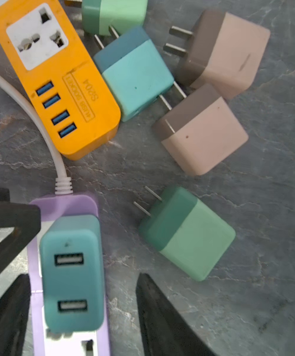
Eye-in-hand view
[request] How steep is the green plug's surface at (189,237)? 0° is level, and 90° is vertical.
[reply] 3 degrees
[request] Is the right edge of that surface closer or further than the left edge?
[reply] Further
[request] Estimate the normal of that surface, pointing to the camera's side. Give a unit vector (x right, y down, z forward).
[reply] x=0.26, y=0.01, z=-0.96
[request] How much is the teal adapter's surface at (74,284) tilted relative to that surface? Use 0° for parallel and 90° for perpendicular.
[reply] 2 degrees
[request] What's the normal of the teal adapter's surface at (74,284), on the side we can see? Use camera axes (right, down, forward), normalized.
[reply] x=0.25, y=-0.02, z=-0.97
